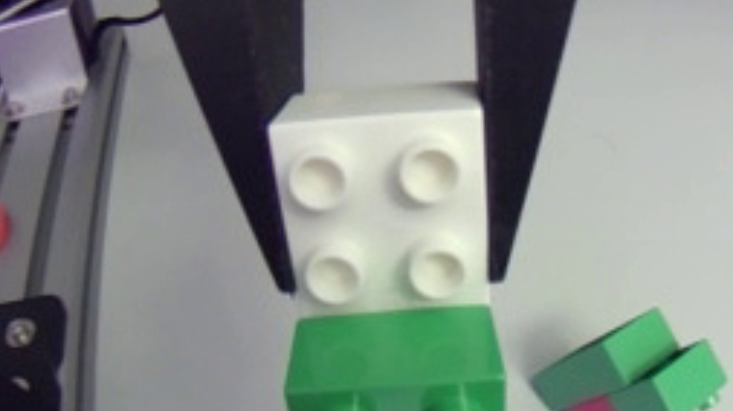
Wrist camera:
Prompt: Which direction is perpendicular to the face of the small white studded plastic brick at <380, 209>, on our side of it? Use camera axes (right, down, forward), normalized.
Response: (-0.10, 0.28, -0.95)

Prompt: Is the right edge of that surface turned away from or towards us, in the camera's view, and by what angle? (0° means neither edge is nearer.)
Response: towards us by 5°

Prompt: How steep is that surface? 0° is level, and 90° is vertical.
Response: 62°

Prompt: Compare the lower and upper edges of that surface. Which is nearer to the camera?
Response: the upper edge

